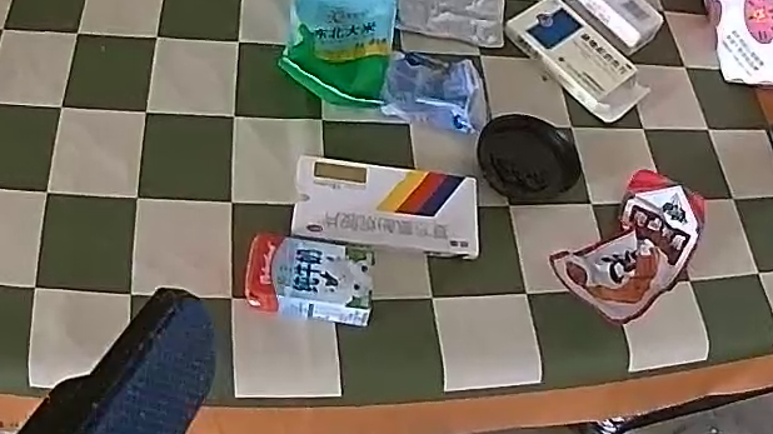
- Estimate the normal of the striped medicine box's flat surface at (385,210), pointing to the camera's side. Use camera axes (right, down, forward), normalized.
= x=0.15, y=-0.45, z=-0.88
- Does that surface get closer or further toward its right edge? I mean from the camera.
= Further
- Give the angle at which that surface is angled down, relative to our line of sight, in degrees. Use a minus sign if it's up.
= -28
